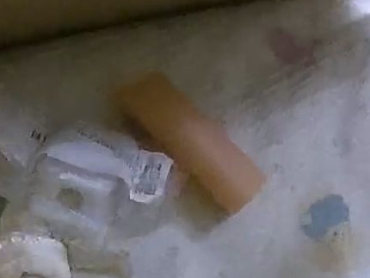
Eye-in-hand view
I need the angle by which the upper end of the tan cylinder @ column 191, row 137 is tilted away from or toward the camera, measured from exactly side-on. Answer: away from the camera by 11 deg
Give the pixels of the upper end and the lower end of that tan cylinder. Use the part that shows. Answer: column 129, row 77 and column 251, row 199
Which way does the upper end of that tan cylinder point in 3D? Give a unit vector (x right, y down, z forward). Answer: x=-0.69, y=-0.69, z=0.19
